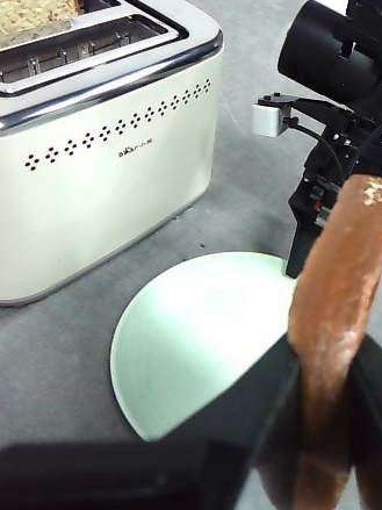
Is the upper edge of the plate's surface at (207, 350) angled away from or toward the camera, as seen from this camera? Away
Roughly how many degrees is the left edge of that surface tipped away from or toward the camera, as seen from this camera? 5 deg toward
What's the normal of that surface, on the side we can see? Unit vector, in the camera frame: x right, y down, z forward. x=0.06, y=-0.65, z=-0.76
